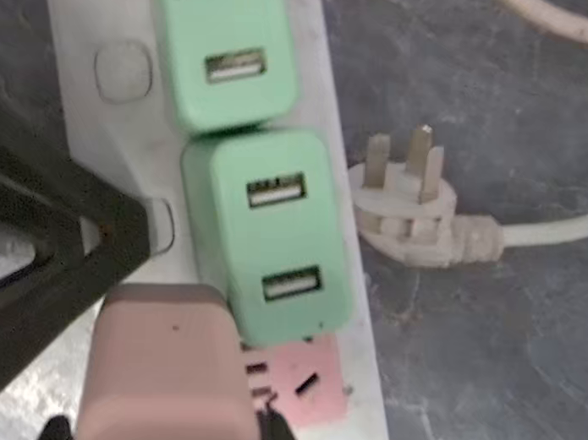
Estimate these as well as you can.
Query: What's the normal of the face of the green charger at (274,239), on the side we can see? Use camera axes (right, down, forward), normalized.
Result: (0.29, 0.14, -0.95)
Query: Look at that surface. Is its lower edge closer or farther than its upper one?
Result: Farther.
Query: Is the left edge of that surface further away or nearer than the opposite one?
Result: Nearer.
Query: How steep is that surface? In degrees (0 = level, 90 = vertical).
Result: 1 degree.
